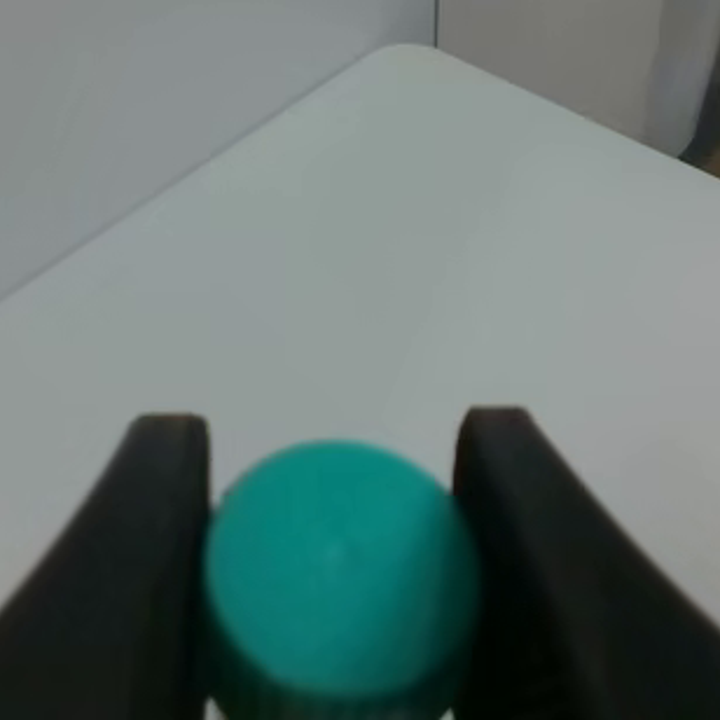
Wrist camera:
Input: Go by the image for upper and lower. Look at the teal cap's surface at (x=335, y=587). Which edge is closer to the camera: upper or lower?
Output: Lower.
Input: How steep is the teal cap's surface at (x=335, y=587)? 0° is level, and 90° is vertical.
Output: 4°.
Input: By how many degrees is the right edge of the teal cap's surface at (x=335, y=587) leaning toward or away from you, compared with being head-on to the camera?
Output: Away by 7°.
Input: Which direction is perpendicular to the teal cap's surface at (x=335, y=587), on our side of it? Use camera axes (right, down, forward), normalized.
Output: x=0.11, y=-0.67, z=-0.73
